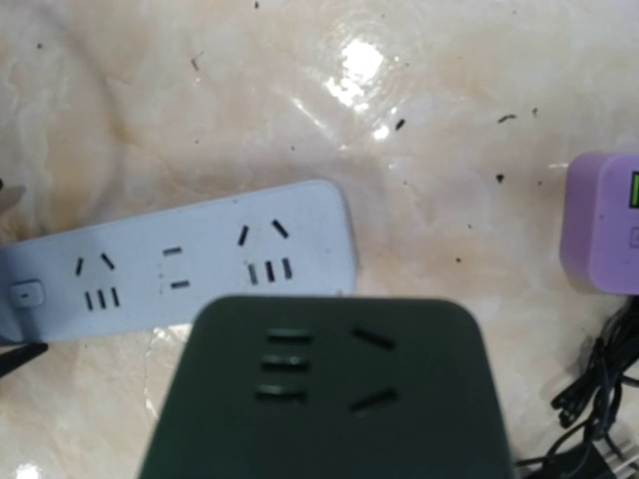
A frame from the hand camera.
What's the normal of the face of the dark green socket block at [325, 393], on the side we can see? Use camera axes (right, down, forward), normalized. x=-0.02, y=-0.87, z=-0.50
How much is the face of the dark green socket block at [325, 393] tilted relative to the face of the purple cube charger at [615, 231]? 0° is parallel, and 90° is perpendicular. 68 degrees
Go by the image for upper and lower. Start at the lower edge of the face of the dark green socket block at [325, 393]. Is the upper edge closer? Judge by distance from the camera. nope
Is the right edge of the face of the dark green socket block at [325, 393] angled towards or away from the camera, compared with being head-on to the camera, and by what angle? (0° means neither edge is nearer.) towards the camera by 1 degree
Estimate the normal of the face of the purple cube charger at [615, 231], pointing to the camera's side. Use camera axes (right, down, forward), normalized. x=-0.14, y=0.13, z=-0.98
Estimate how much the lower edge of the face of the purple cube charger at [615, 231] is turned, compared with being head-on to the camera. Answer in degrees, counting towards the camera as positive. -7
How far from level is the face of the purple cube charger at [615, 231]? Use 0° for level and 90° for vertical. 1 degree
